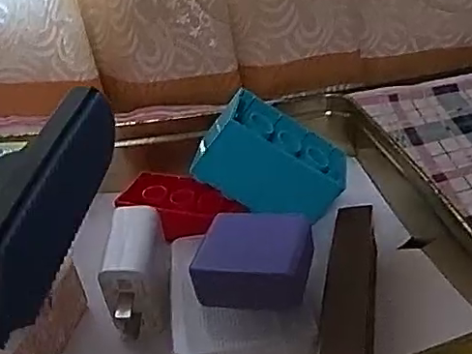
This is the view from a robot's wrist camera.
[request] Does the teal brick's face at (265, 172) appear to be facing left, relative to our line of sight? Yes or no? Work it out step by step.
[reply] Normal (right, down, forward): x=-0.18, y=0.56, z=-0.81
Result: Yes.
